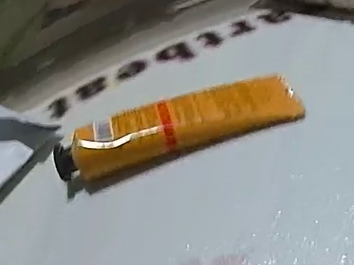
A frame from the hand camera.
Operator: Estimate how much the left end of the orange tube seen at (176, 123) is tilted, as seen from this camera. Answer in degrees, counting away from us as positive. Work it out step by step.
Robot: Ends: left (57, 169); right (300, 91)
Axis, right to left (right, down, forward): (-0.95, 0.29, -0.10)
Result: -6
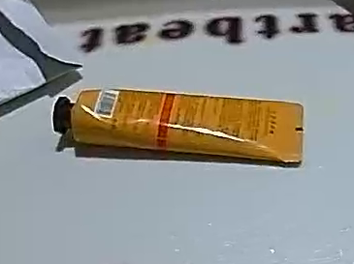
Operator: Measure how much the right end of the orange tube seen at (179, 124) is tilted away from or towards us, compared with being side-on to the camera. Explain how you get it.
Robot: Ends: right (305, 135); left (54, 117)
Axis, left to right (right, down, forward): (0.99, 0.08, -0.09)
Result: towards by 5 degrees
